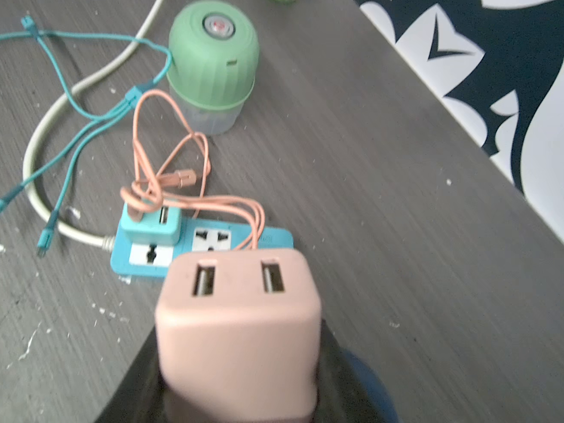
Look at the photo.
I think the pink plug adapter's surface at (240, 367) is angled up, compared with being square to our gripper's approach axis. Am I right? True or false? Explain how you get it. Normal (right, down, forward): x=0.14, y=0.37, z=-0.92
Fingers: x=-0.07, y=-0.57, z=0.82
Result: True
